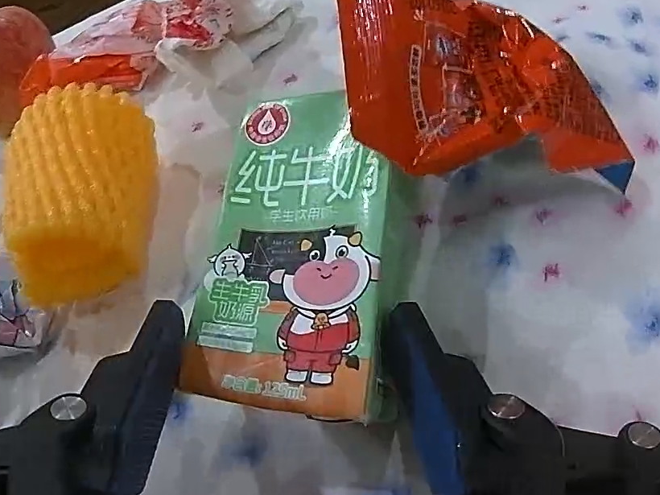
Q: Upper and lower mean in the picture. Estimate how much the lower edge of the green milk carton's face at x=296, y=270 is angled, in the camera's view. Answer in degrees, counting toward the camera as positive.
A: 23
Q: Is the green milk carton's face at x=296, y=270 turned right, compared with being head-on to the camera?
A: no
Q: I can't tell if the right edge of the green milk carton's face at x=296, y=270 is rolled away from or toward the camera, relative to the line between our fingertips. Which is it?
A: toward
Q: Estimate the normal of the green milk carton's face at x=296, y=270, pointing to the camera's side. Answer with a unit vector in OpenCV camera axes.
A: [-0.32, -0.40, -0.86]
